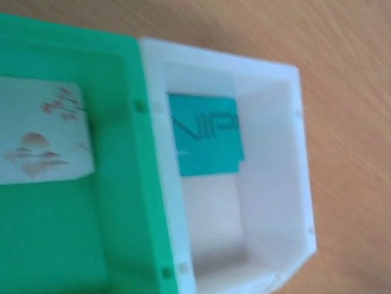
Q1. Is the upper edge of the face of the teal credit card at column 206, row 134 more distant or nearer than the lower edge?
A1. More distant

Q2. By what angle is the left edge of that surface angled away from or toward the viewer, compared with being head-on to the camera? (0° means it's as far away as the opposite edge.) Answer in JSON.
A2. {"direction": "toward", "degrees": 35}

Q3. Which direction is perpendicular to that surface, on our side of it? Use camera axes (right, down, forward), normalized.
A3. (0.54, -0.11, -0.83)

